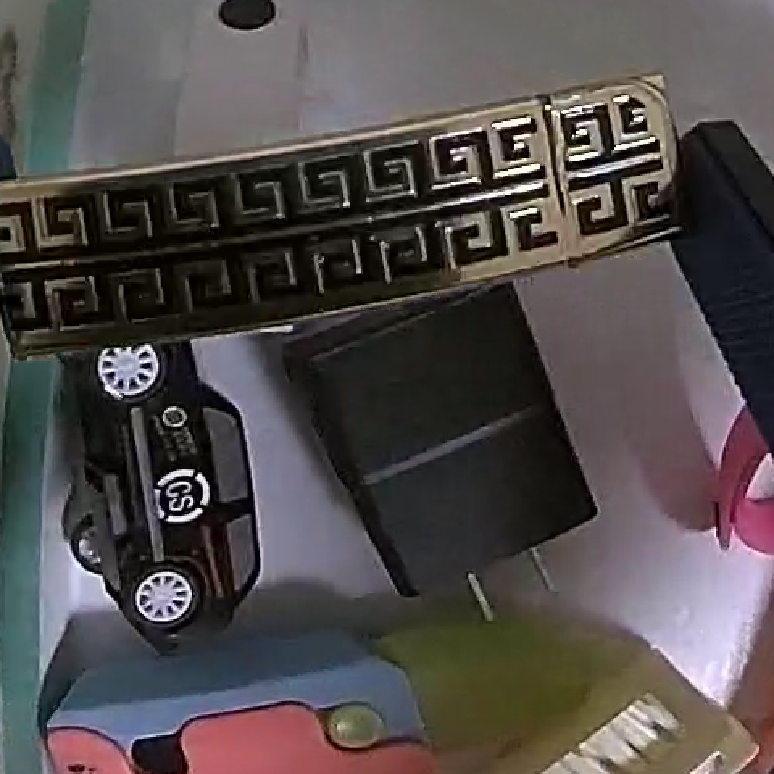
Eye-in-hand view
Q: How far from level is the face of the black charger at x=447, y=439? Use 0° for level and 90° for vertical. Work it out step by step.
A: Normal (right, down, forward): (0.11, 0.18, -0.98)
Up: (0.05, 0.09, -0.99)
Result: 6 deg
